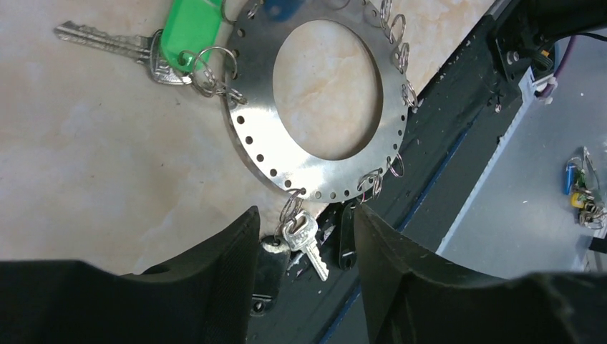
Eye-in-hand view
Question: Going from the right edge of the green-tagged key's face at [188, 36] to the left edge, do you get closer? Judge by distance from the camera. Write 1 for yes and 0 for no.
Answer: 1

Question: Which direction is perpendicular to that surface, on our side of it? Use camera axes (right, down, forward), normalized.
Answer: [0.61, 0.15, -0.78]

